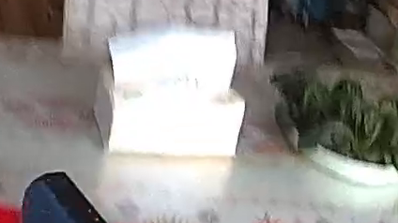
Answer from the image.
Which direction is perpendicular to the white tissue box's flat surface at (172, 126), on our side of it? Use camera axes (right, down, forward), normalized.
[0.33, 0.38, -0.86]
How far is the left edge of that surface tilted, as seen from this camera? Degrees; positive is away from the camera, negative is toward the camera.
-18
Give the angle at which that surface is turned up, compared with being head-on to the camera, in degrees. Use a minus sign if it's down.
-25
